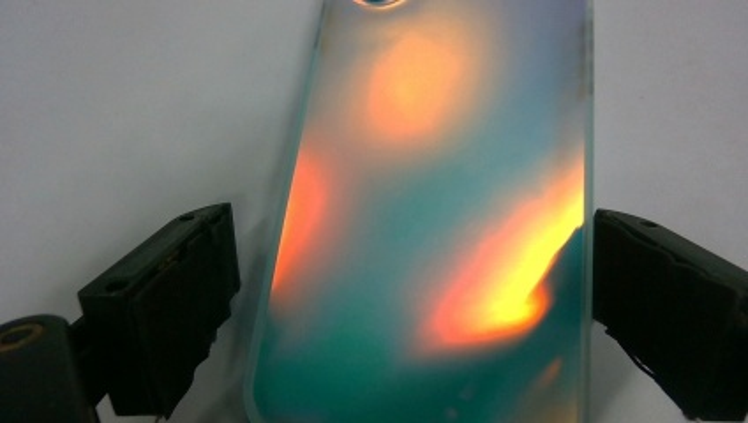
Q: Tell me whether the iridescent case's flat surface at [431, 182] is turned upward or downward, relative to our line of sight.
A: up
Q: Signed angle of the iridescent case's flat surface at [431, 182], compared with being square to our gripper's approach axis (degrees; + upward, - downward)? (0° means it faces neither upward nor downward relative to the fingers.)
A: 31
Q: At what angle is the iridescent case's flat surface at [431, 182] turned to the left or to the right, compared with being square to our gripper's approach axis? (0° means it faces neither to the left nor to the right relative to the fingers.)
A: 1° left
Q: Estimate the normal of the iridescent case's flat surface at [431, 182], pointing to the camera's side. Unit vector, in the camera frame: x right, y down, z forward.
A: x=-0.01, y=-0.24, z=-0.97
